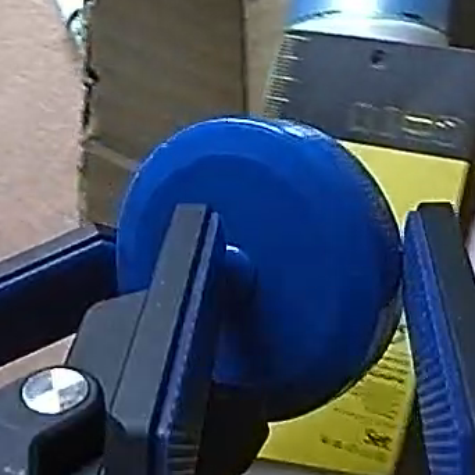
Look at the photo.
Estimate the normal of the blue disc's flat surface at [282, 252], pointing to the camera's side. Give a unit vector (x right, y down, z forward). x=-0.48, y=0.06, z=-0.88
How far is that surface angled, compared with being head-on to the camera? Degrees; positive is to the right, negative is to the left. -25
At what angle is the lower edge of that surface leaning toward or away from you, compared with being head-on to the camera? 5° away
